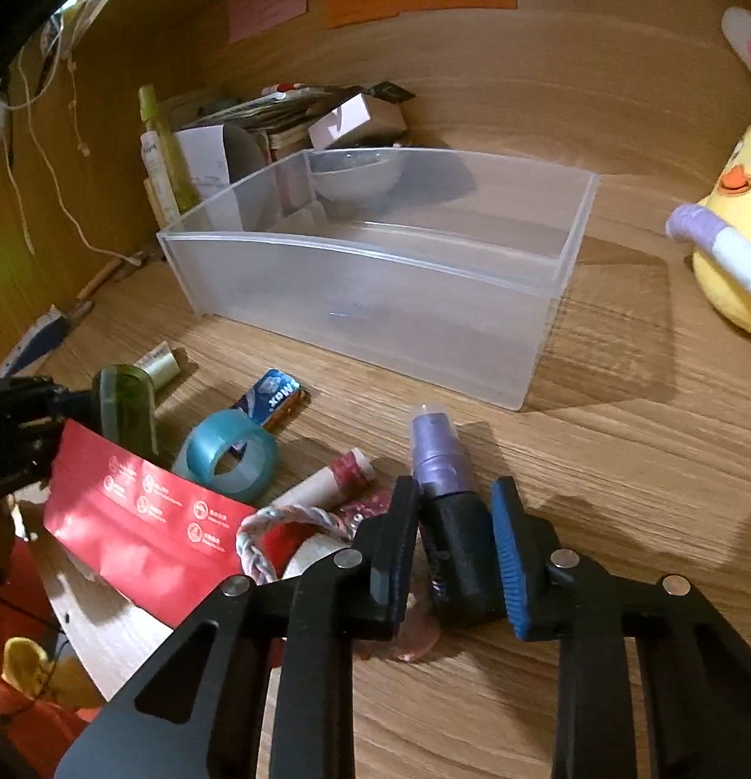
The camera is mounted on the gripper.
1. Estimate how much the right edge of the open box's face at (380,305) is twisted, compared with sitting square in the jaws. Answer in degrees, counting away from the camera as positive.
-23
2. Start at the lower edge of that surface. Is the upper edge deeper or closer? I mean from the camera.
closer
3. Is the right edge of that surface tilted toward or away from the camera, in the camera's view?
toward the camera
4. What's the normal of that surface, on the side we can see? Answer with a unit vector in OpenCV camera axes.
x=-0.49, y=0.75, z=-0.44
